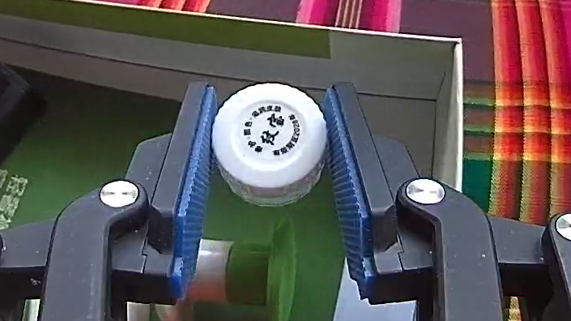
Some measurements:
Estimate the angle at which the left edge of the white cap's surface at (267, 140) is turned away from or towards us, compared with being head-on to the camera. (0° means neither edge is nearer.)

Away by 5°.

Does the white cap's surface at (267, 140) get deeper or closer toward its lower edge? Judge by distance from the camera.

Closer.

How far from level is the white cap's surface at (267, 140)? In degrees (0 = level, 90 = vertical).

11°.

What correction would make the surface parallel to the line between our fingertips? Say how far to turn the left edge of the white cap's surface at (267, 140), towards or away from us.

Turn it towards us by 6°.

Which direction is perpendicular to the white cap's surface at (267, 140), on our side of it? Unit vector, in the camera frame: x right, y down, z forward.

x=-0.06, y=-0.18, z=-0.98

